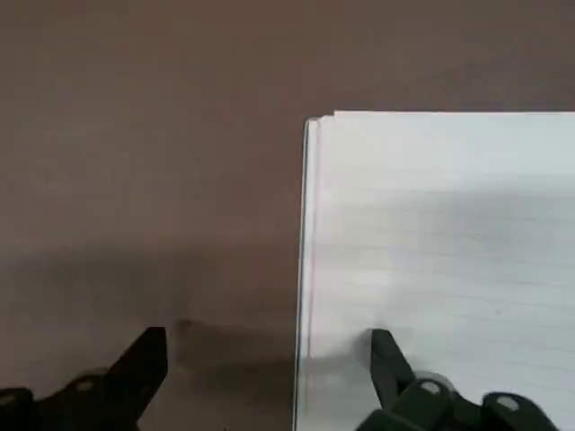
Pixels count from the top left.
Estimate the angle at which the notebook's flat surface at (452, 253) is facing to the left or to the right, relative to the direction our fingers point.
left by 6°

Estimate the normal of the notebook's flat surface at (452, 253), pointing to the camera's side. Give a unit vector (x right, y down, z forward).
(-0.12, 0.03, -0.99)

